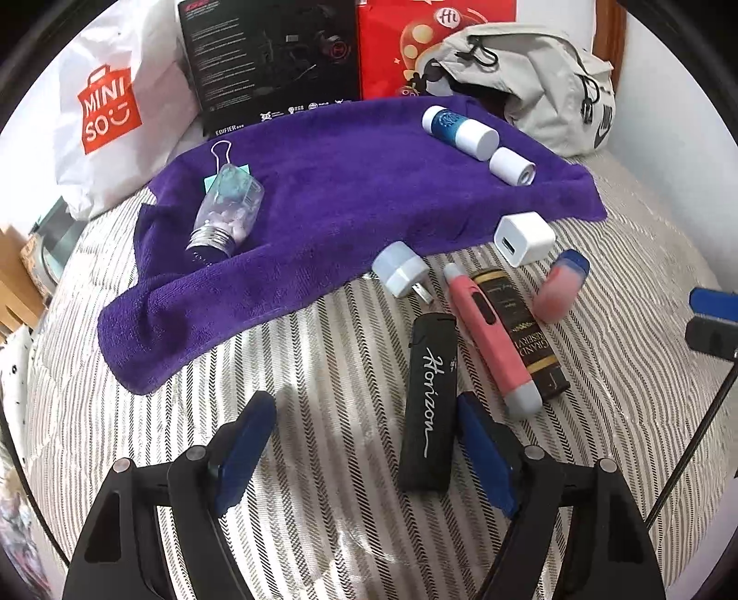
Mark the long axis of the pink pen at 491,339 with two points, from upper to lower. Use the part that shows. 446,264 and 530,416
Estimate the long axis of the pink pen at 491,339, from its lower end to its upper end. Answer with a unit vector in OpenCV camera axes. (-0.31, -0.77, 0.56)
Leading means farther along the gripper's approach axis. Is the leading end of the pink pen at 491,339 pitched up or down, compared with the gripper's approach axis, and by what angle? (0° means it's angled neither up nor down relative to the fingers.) 42 degrees up
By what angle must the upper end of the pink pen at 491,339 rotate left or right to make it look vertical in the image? Turn it 29 degrees right
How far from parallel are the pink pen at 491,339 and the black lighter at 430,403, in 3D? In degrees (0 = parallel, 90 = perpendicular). 27 degrees
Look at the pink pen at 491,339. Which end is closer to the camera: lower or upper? Lower
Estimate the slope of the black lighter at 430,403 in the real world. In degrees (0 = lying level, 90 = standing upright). 1 degree
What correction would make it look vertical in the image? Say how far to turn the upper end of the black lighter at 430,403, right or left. Turn it 5 degrees left
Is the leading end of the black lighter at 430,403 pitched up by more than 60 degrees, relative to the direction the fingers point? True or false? False
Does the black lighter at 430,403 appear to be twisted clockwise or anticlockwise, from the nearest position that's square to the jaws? Clockwise
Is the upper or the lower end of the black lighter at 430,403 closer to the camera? Lower
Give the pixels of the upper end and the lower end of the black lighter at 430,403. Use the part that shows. 436,313 and 419,492
